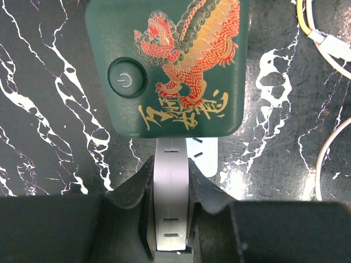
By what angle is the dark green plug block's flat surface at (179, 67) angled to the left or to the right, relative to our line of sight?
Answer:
7 degrees to the left
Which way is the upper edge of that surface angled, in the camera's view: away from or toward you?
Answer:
toward me
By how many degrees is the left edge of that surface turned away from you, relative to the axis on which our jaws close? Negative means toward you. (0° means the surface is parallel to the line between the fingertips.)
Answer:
7
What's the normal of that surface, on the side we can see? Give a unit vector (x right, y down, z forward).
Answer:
x=-0.13, y=0.48, z=-0.87
